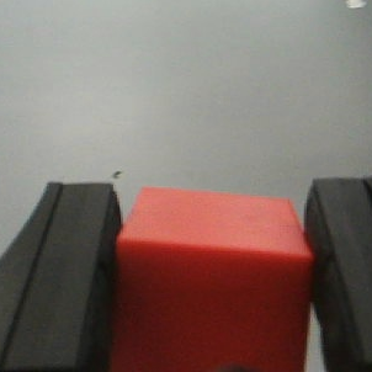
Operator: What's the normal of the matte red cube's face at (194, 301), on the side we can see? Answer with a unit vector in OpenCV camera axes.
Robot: (-0.09, 0.43, -0.90)
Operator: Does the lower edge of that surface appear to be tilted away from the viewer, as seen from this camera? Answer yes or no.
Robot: yes
